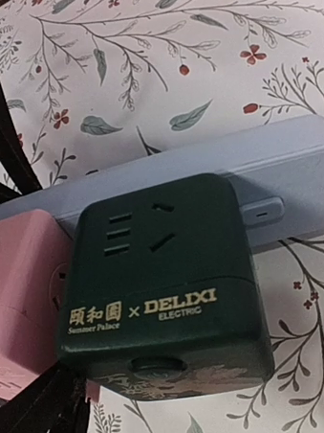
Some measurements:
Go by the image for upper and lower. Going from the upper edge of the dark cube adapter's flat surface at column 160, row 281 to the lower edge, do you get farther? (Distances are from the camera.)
no
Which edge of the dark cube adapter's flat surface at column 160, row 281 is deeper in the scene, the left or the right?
left
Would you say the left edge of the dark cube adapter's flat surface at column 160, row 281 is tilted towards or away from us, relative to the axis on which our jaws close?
away
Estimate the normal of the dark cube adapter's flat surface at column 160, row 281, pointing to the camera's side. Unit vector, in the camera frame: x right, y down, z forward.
[-0.31, -0.66, -0.69]
